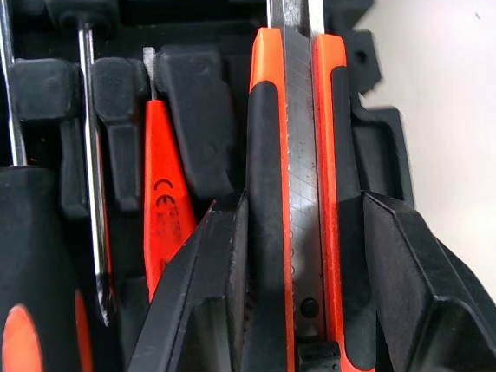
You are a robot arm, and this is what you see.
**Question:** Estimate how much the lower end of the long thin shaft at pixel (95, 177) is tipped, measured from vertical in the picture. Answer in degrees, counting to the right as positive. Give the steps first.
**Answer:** Ends: lower (108, 324); upper (83, 24)
Result: 5

